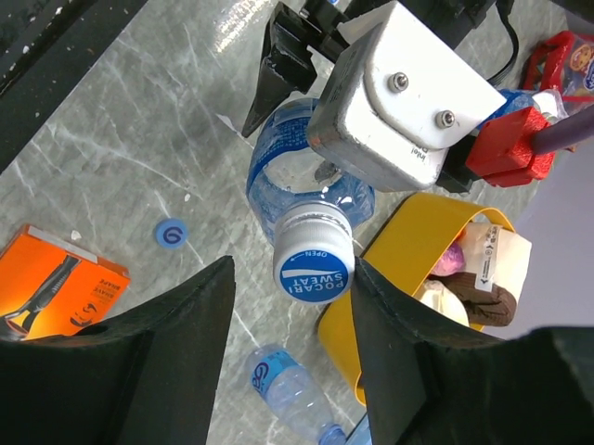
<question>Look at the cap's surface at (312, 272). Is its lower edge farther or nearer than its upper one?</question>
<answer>Farther</answer>
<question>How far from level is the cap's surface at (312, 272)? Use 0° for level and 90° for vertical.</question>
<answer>30°</answer>
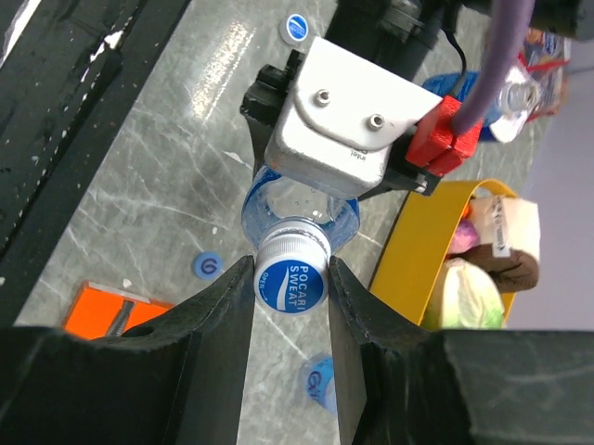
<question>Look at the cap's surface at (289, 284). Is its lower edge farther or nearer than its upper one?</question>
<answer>Farther</answer>
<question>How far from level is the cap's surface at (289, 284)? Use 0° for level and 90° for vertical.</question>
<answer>32°</answer>
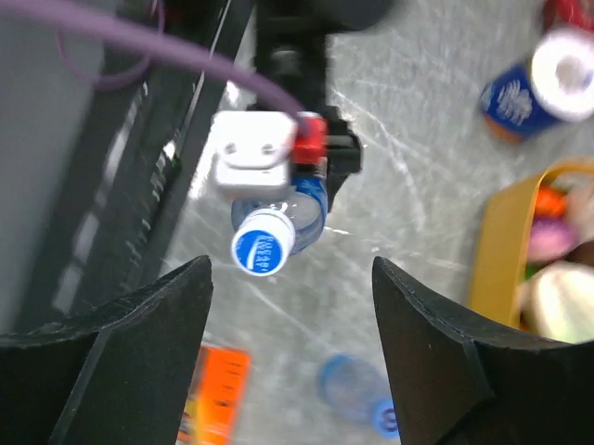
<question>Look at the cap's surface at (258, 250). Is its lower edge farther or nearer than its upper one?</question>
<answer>Farther</answer>
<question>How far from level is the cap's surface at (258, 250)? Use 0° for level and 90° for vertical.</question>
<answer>21°</answer>
